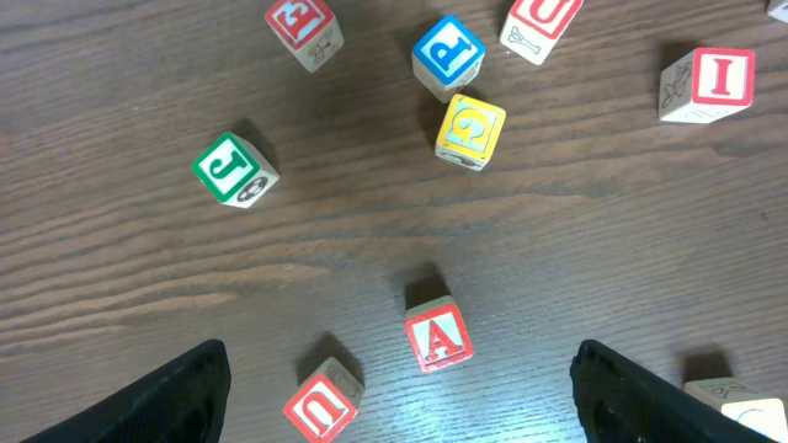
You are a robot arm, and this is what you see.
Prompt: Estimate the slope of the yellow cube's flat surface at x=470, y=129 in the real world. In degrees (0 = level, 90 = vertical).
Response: 0°.

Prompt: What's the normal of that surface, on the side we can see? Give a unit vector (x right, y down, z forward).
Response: x=-0.07, y=-0.04, z=-1.00

